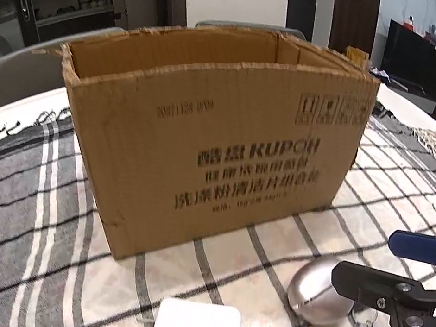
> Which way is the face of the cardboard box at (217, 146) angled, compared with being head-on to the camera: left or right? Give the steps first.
Normal (right, down, forward): (0.40, 0.58, -0.71)
Result: Right
